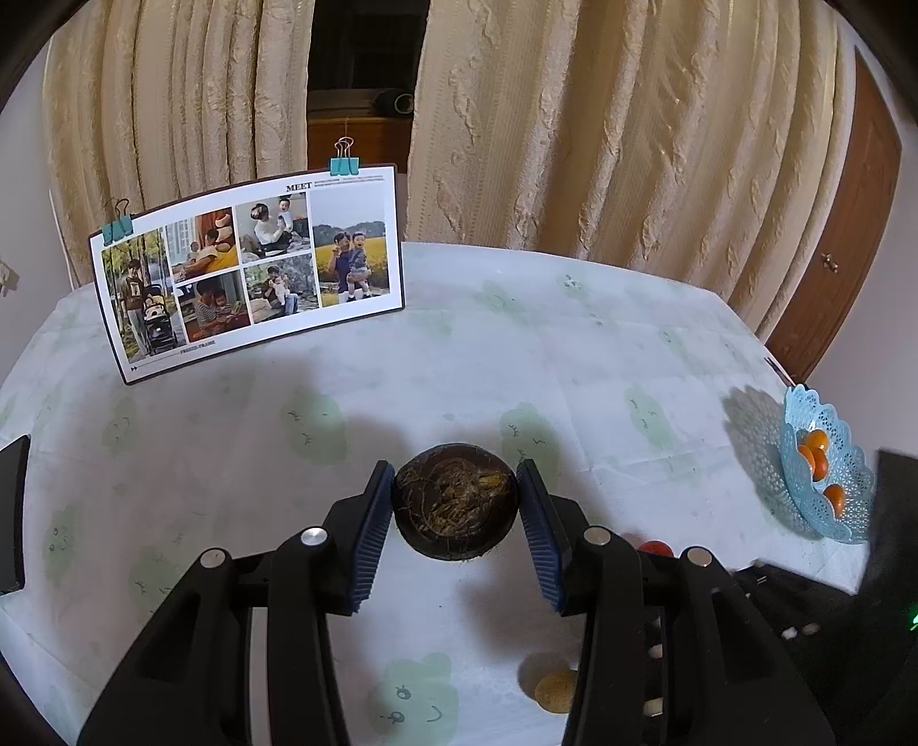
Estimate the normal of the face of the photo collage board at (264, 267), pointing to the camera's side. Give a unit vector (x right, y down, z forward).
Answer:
(0.50, 0.40, -0.77)
